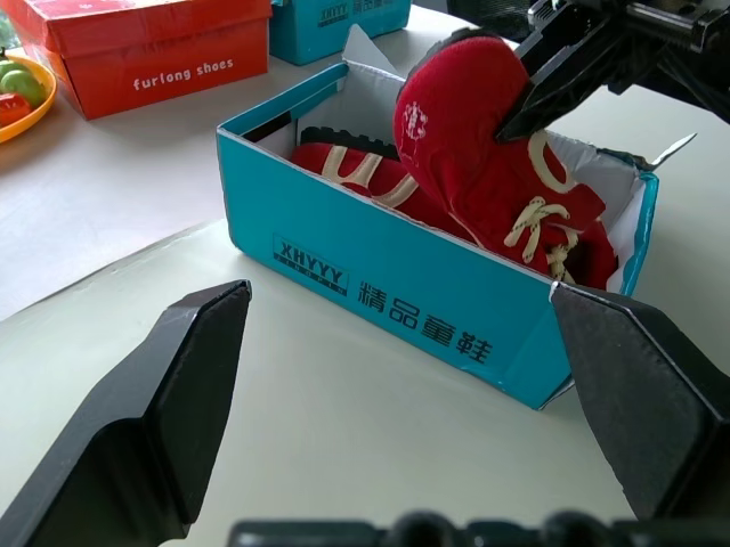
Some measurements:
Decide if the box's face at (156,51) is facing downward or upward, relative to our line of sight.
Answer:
down
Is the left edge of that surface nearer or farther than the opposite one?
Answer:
nearer
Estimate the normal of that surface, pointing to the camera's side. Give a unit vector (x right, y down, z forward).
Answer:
x=0.64, y=0.68, z=-0.35
